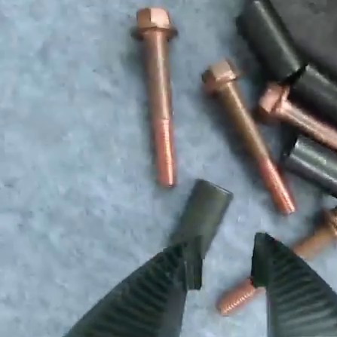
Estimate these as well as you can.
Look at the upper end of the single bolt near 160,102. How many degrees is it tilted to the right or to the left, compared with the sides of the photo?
Left by 5 degrees.
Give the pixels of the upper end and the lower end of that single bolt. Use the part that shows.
152,7 and 167,187
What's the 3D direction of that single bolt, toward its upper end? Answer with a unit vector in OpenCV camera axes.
[-0.07, -1.00, -0.06]
